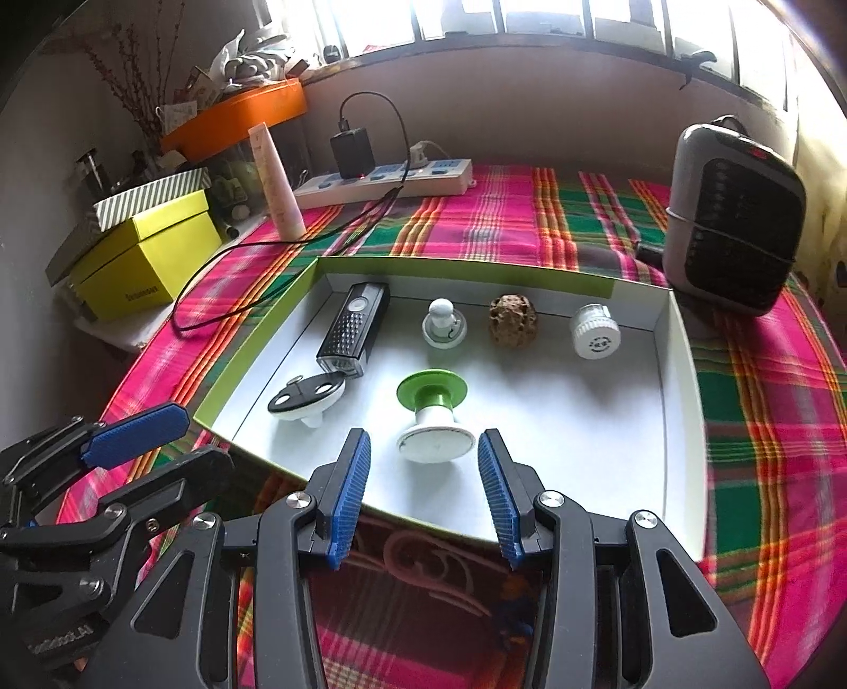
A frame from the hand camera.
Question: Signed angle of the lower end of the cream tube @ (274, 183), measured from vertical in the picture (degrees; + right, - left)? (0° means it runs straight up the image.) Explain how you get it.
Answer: Ends: lower (295, 242); upper (256, 125)
Result: 19

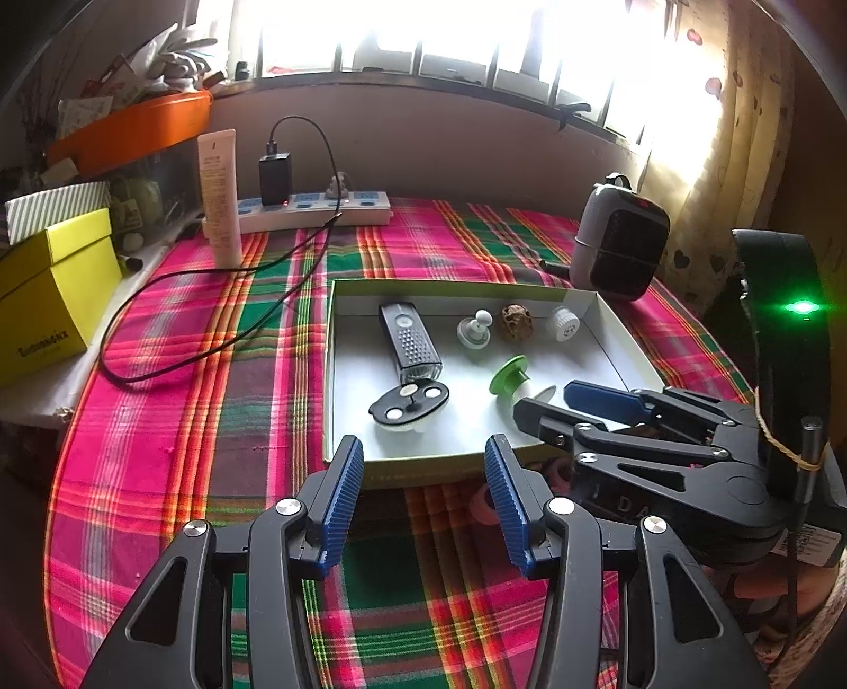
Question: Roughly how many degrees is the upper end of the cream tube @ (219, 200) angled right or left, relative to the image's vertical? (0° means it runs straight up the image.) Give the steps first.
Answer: Ends: upper (214, 132); lower (230, 269)
Result: Left by 7°

